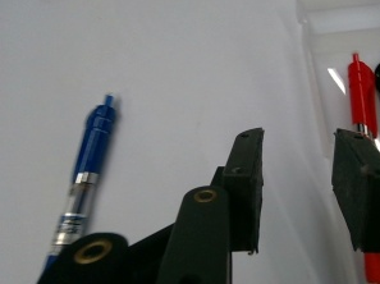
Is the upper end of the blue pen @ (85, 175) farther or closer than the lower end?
Farther
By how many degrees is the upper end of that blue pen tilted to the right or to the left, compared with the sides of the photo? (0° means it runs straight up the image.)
Right by 16°
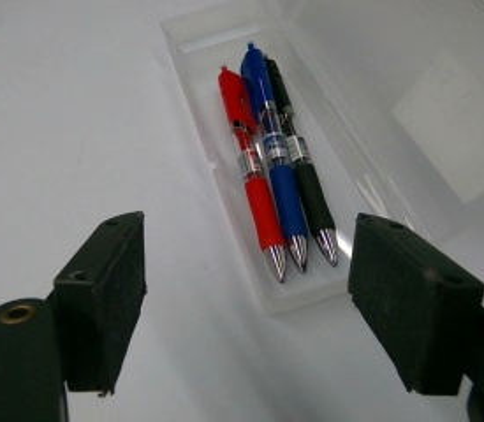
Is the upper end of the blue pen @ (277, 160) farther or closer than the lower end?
Farther
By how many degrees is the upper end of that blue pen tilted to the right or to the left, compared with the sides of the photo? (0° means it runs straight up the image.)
Left by 14°
